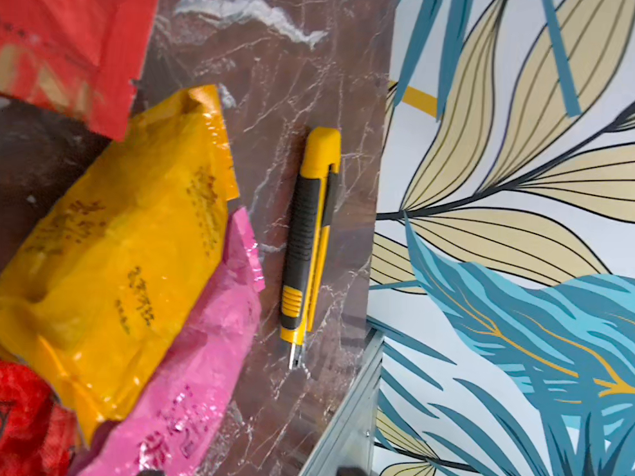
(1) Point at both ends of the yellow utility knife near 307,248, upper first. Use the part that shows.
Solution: 326,127 and 288,367
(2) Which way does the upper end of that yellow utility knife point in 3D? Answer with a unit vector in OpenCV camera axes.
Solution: x=0.16, y=-0.96, z=-0.24
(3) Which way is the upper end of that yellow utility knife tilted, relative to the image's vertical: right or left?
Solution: Right
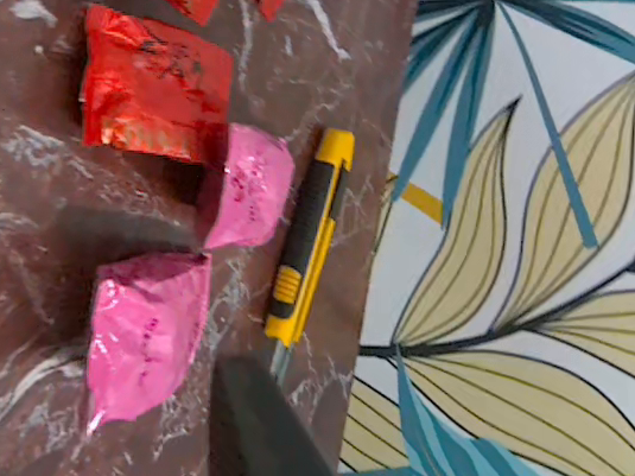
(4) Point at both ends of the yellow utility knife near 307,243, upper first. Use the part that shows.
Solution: 339,128 and 273,366
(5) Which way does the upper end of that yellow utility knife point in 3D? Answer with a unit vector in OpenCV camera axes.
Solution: x=0.32, y=-0.93, z=0.20
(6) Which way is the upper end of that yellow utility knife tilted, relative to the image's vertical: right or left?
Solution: Right
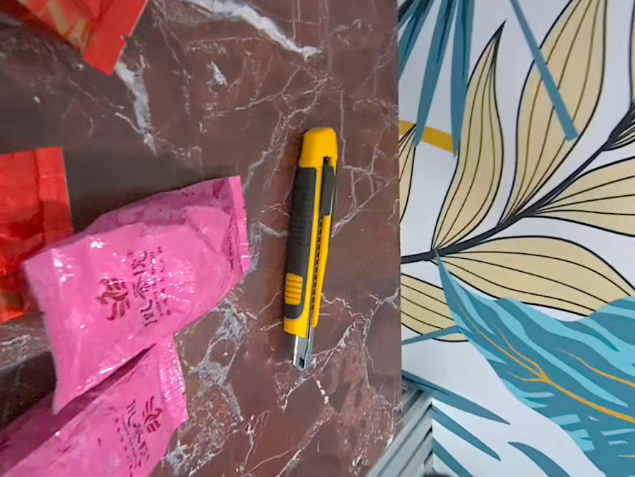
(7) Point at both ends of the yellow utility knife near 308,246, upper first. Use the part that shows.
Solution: 320,127 and 295,368
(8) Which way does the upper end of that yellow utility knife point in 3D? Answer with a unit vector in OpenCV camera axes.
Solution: x=0.11, y=-0.99, z=-0.04
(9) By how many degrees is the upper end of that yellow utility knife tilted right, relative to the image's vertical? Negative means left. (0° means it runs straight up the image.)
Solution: 6
